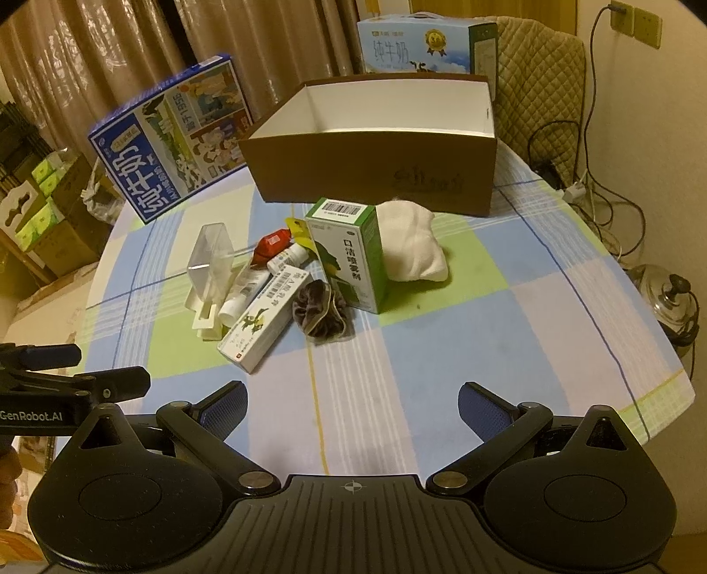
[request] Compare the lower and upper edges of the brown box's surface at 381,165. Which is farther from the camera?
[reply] lower
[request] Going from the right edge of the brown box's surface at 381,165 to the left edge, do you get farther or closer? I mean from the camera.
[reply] farther
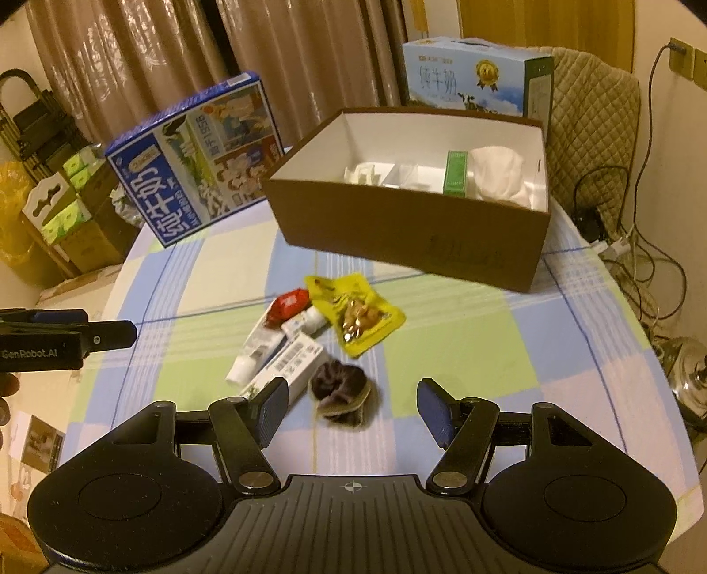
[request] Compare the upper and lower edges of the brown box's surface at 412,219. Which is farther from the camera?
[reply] lower
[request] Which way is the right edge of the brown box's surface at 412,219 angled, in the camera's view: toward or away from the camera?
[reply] toward
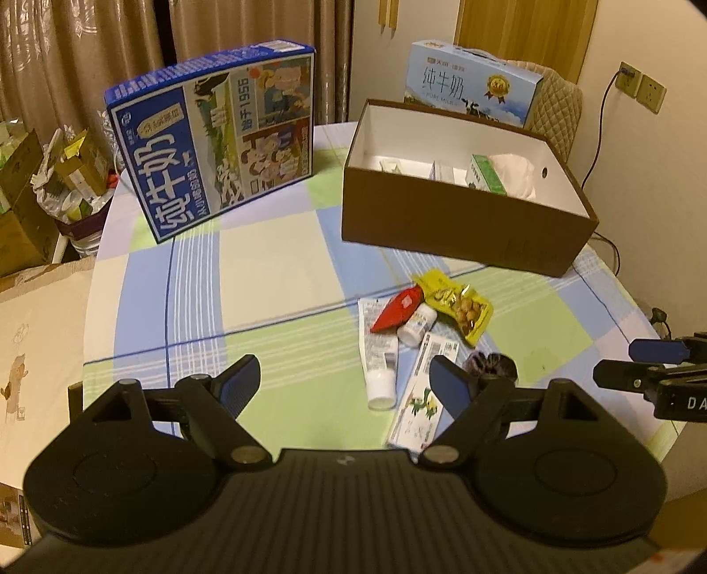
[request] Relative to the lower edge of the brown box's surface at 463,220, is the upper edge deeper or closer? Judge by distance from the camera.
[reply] closer
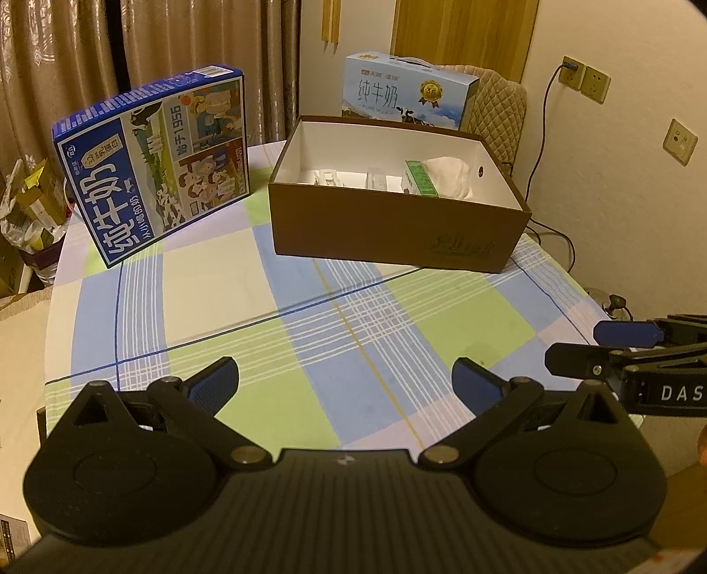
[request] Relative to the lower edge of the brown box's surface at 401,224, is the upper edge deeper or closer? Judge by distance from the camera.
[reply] closer
